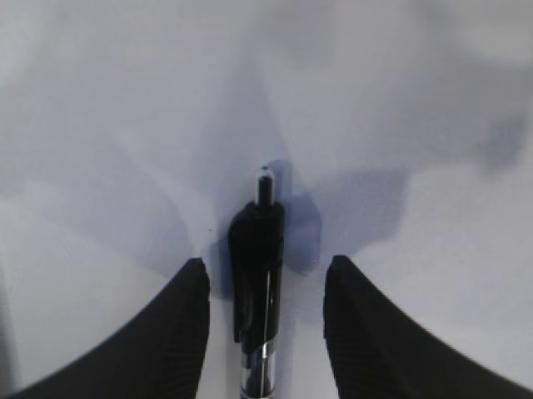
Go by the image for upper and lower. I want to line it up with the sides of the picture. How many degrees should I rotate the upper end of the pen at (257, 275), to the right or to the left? turn it to the left by 2 degrees
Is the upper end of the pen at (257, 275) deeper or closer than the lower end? closer
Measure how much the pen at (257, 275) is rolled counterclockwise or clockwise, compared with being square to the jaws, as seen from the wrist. clockwise by 2 degrees
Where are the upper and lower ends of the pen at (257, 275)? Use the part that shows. (261, 167) and (252, 398)
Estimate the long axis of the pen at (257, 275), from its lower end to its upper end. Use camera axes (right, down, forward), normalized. [0.04, -0.93, -0.36]
